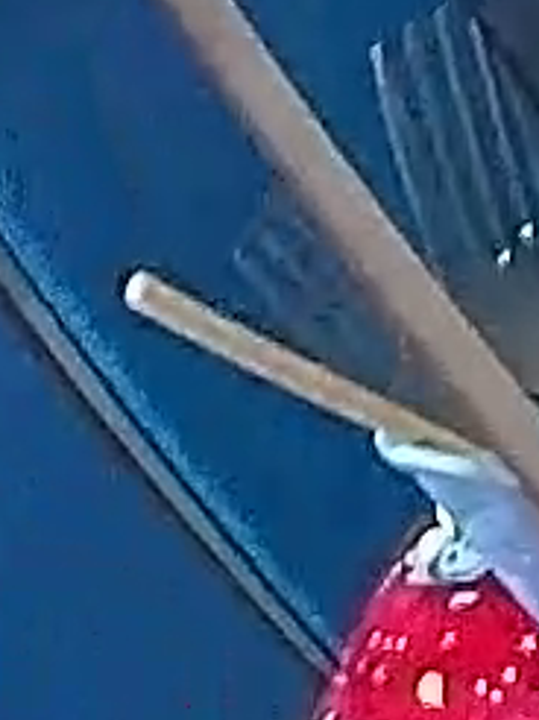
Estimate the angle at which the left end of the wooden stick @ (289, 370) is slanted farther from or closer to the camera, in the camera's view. Closer by 8°
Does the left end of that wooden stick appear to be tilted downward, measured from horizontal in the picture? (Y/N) N
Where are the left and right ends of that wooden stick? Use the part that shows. (122, 283) and (459, 451)
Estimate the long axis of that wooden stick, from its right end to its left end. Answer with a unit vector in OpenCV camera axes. [-0.91, -0.41, -0.12]
